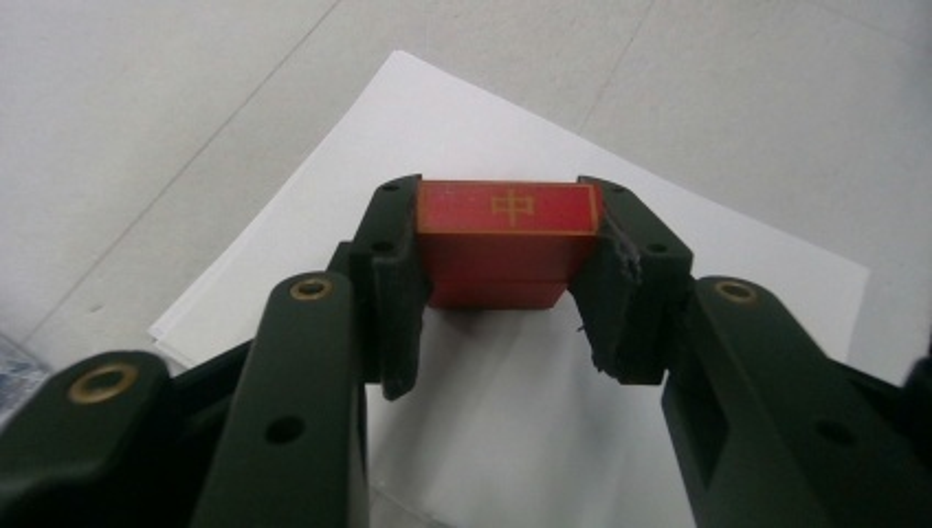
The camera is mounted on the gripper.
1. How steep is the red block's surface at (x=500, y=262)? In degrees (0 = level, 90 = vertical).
73°
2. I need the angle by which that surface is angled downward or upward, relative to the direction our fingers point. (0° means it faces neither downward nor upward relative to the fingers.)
downward by 33°
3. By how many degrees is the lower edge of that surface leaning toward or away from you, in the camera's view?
away from me by 51°
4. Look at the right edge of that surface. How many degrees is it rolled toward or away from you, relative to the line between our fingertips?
away from me by 2°
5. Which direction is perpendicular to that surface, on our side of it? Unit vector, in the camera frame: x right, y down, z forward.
x=0.03, y=0.77, z=-0.64
